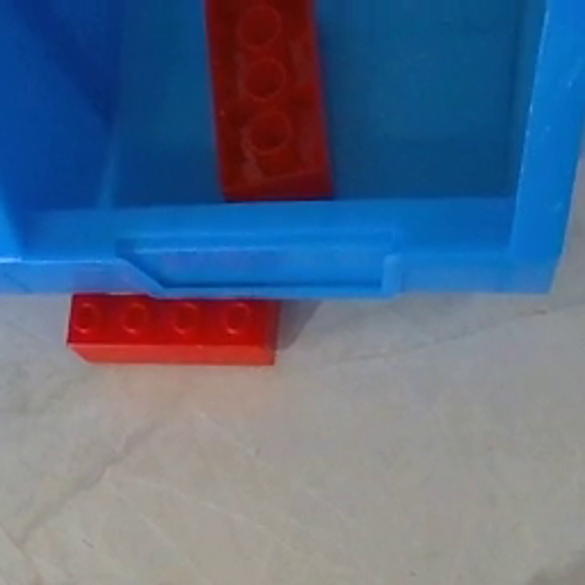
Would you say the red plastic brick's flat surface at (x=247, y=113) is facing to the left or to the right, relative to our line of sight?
left

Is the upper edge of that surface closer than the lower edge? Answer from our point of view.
no

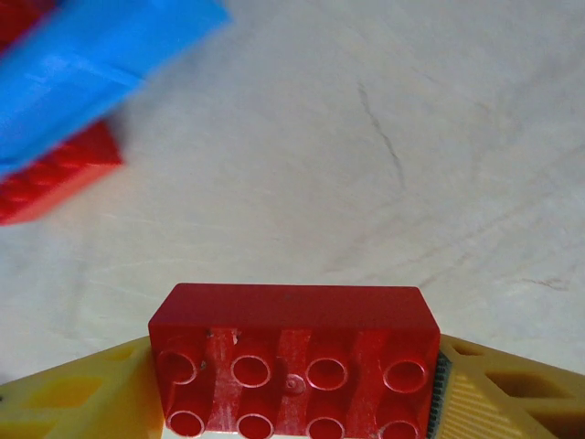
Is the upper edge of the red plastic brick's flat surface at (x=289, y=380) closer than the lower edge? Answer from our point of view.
yes

